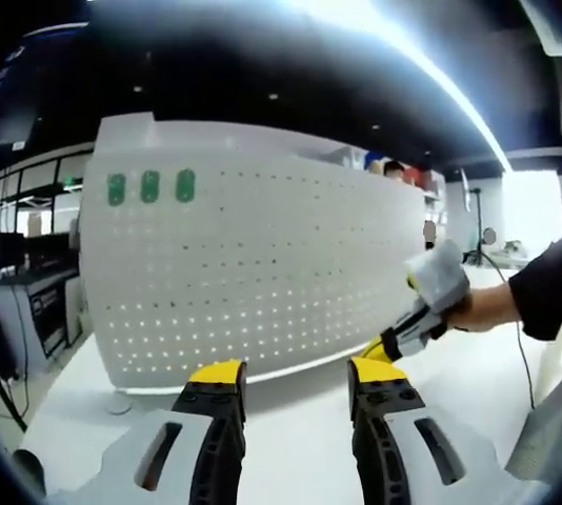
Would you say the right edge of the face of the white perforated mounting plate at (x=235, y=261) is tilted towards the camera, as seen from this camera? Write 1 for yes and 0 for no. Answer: 0
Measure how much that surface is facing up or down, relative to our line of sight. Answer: 6 degrees down
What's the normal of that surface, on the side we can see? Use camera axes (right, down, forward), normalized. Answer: x=0.39, y=0.07, z=-0.92
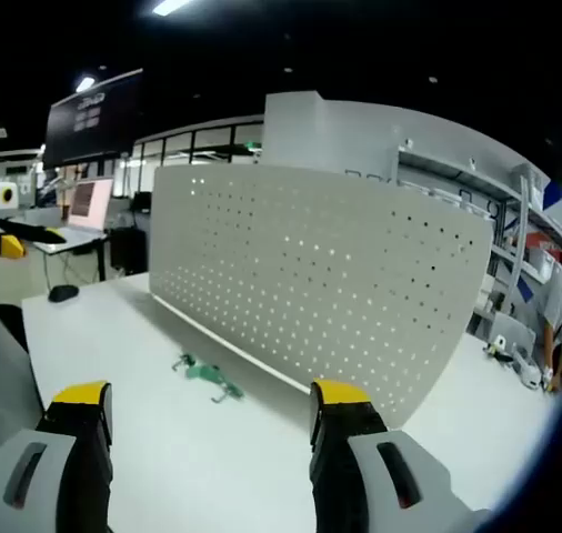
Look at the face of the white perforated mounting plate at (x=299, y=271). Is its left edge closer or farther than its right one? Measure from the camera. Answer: farther
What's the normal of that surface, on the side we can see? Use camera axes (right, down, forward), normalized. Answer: x=-0.45, y=0.15, z=-0.88
